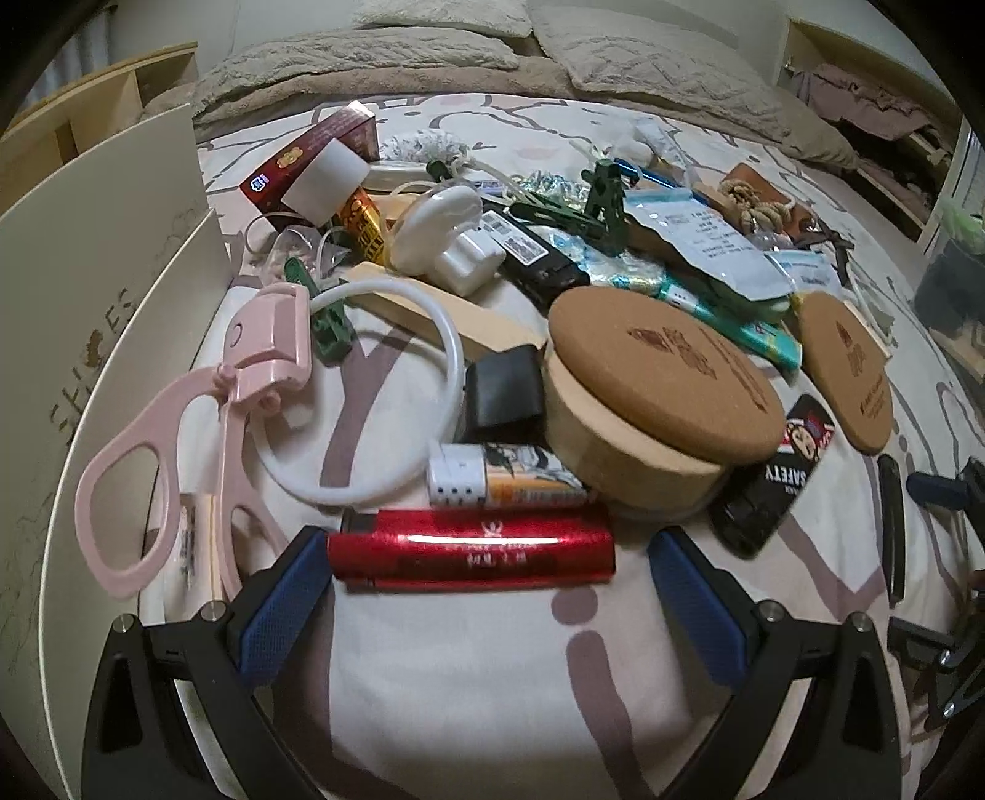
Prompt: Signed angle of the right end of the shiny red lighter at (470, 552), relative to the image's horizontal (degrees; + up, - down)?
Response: 0

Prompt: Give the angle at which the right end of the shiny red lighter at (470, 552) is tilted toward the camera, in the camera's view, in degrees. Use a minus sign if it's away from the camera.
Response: -2

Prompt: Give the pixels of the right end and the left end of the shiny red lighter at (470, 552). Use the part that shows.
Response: (613, 545) and (327, 547)

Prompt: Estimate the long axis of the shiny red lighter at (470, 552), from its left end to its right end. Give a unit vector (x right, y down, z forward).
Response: [1.00, 0.01, 0.08]

